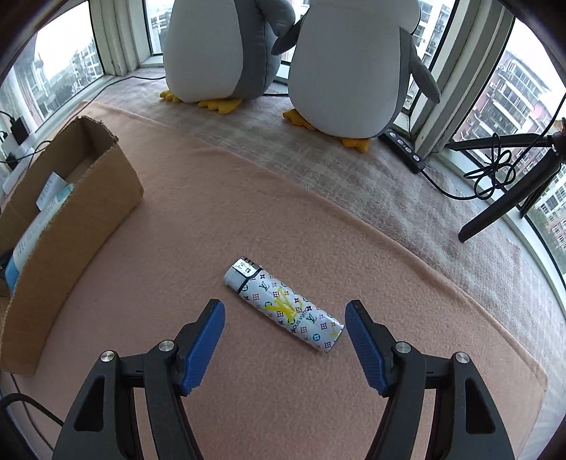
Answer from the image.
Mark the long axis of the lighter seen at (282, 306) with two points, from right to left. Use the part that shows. (335, 342) and (230, 266)
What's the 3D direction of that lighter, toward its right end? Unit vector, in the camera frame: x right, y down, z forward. [0.80, 0.55, -0.23]
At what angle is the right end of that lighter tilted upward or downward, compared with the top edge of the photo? 36° down.
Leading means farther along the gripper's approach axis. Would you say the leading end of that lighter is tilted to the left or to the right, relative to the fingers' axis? Left.
